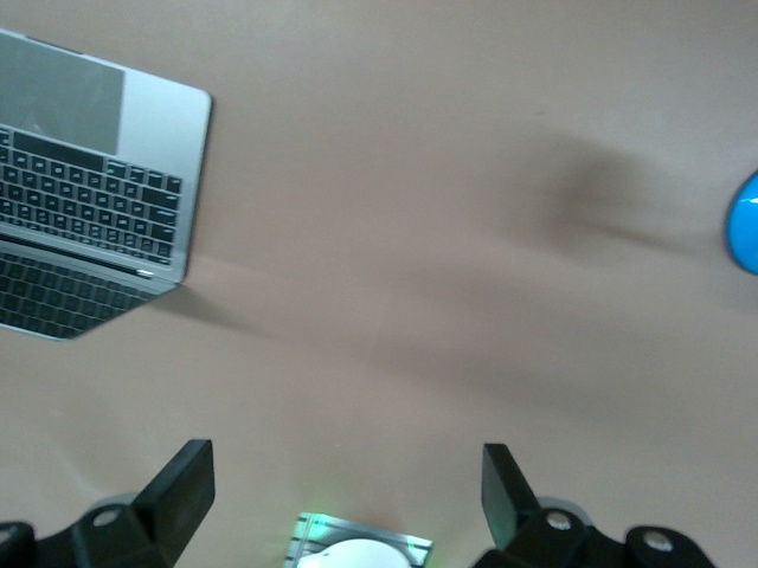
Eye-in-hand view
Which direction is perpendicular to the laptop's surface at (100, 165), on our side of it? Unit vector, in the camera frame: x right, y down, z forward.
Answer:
(0.00, 0.32, -0.95)
